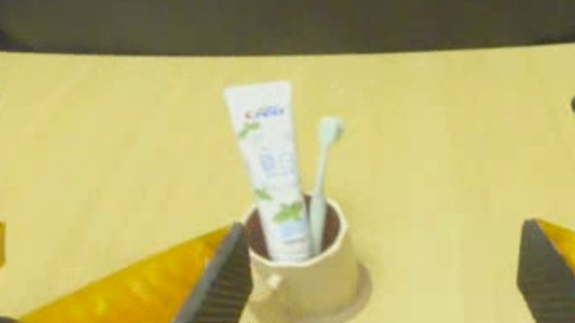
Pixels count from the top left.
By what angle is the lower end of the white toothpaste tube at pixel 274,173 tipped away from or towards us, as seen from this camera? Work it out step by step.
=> Ends: lower 295,261; upper 256,83
Axis, upper to lower (right, down, forward): (0.17, 0.98, 0.01)
Result: away by 1 degree
